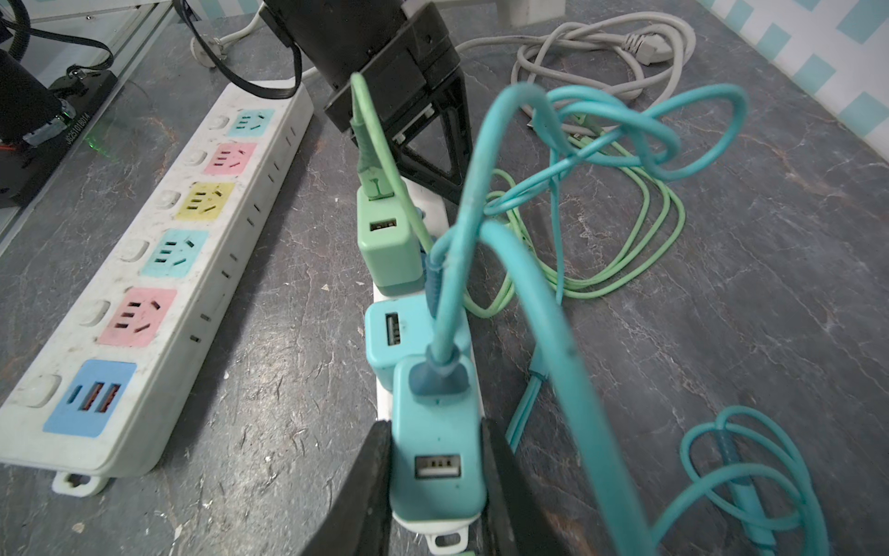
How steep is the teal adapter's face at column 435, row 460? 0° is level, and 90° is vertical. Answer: 10 degrees
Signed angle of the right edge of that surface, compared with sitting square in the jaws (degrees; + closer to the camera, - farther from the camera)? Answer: 1
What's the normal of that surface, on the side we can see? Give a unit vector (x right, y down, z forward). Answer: x=0.01, y=-0.34, z=-0.94
